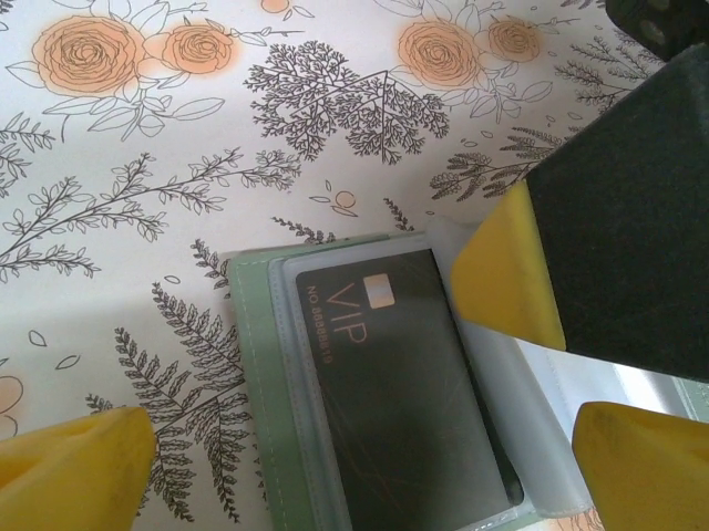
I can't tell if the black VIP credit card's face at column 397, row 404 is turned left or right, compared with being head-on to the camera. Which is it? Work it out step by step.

Normal (right, down, forward): [0.19, -0.31, -0.93]
Result: Right

